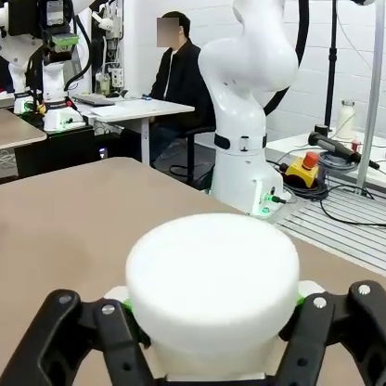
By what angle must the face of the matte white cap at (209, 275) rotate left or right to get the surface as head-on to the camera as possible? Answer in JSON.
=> {"turn": "right", "degrees": 6}
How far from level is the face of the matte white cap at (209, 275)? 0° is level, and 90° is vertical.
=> 7 degrees
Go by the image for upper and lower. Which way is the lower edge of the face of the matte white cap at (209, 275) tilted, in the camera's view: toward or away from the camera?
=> toward
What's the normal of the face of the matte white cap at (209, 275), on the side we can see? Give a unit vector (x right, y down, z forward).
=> (-0.09, -0.87, -0.48)
